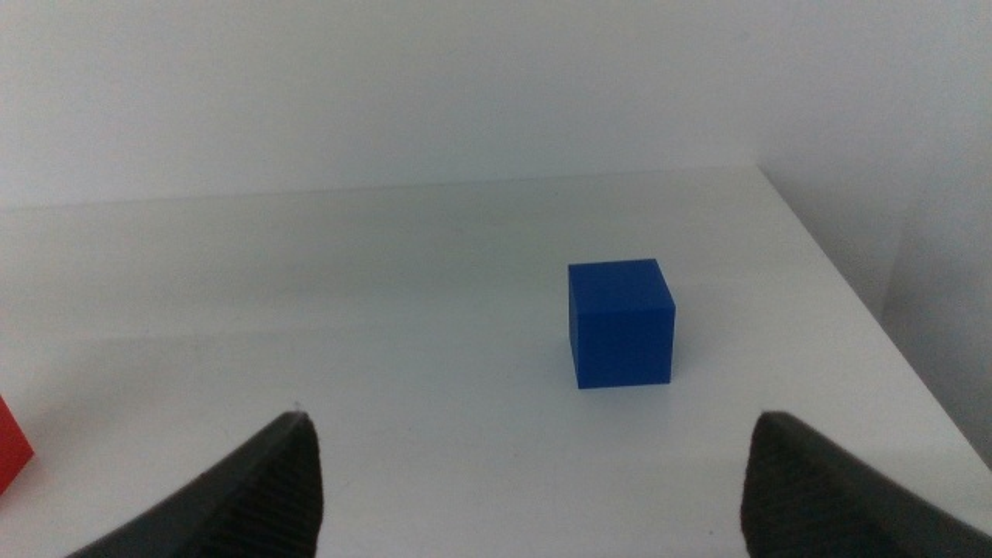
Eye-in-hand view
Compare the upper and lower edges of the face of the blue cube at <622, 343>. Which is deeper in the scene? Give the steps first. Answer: Normal (right, down, forward): [0.03, 0.53, -0.85]
Result: The lower edge
